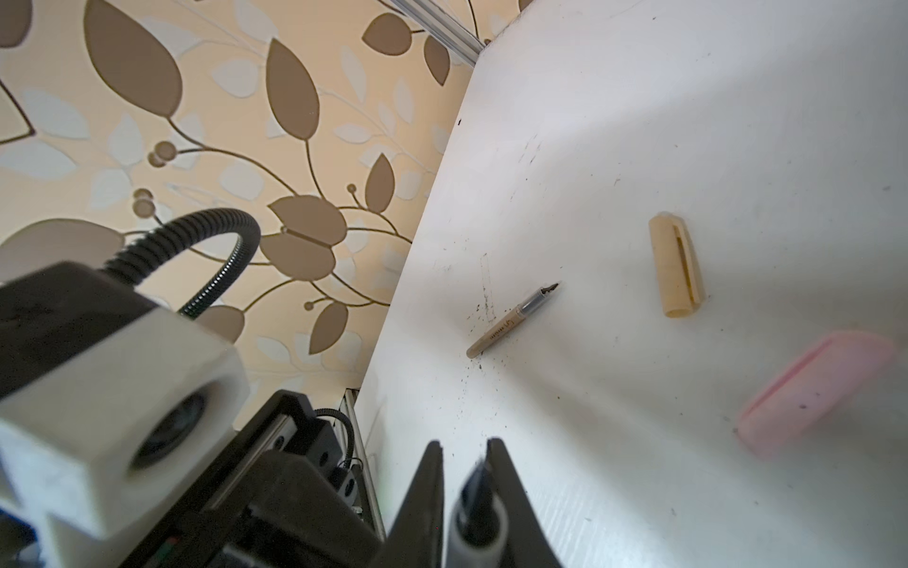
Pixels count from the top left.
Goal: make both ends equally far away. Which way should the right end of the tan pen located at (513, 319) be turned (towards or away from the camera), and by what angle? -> turn it 35° away from the camera
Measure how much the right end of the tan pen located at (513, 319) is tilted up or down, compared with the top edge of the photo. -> 39° up
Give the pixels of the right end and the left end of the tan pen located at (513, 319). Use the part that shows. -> (559, 281) and (467, 356)
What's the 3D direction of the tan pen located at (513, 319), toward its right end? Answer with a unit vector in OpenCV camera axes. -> (0.55, -0.57, -0.61)
